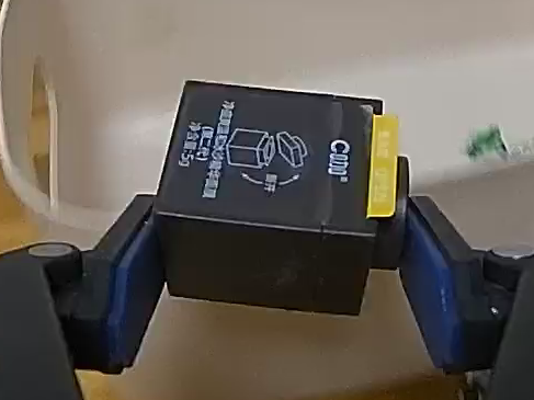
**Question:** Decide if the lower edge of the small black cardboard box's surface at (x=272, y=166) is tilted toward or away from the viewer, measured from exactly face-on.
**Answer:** Toward

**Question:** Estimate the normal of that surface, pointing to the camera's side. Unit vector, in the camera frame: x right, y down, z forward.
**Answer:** [0.02, -0.54, -0.84]

